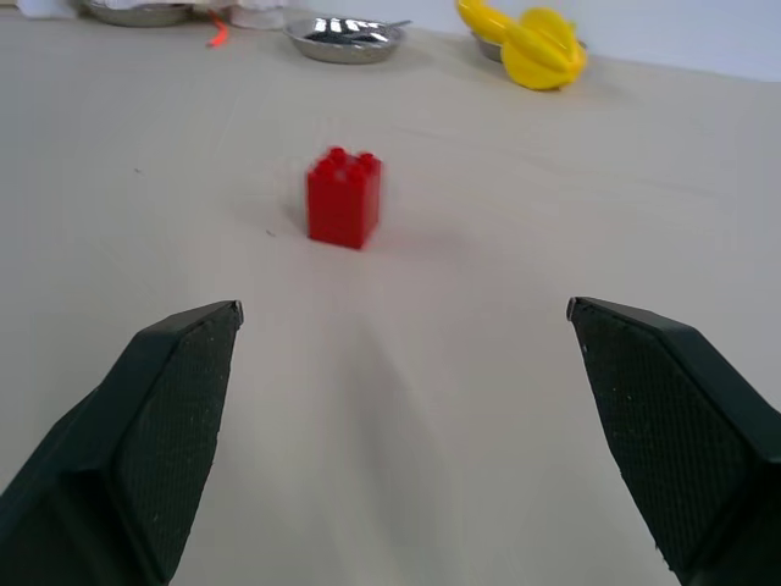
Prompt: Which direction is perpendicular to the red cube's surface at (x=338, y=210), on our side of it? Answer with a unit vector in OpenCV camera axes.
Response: (-0.24, 0.66, -0.71)

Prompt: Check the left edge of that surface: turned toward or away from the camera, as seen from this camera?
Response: Away.

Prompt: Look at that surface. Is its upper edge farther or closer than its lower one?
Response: Closer.

